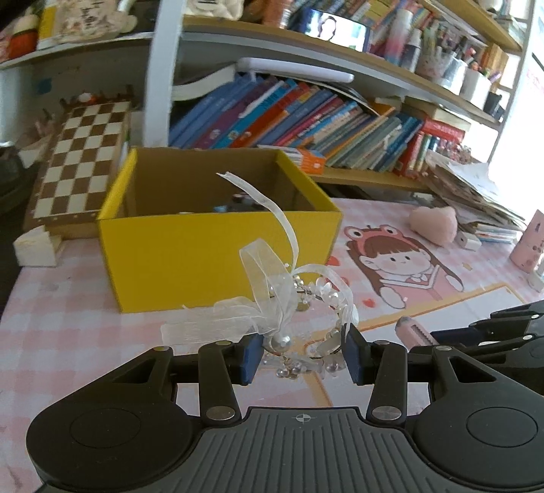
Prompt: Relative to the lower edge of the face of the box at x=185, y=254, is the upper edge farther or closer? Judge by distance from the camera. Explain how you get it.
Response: Normal (right, down, forward): (0.28, 0.59, -0.76)
Result: closer

